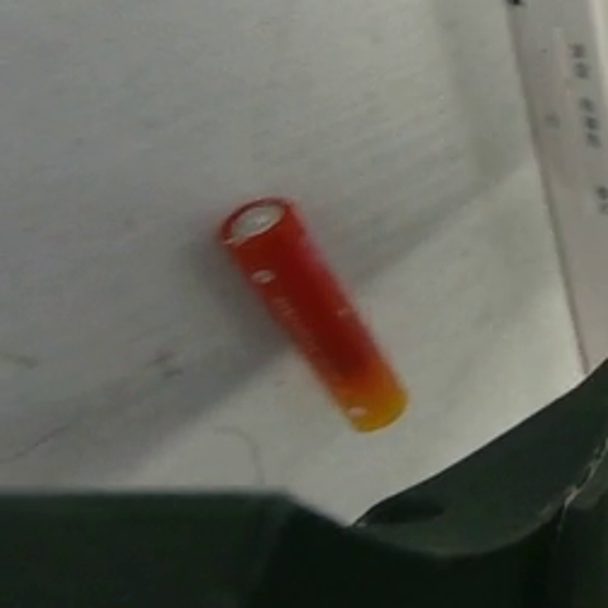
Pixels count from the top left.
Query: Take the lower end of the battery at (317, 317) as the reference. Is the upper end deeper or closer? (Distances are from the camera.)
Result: closer
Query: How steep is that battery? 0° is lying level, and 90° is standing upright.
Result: 1 degree
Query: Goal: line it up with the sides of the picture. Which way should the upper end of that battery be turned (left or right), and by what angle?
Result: turn it right by 34 degrees
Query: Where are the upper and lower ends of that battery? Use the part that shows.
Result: (243, 206) and (388, 423)
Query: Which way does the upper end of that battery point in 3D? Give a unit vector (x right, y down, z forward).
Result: [-0.43, -0.69, -0.58]
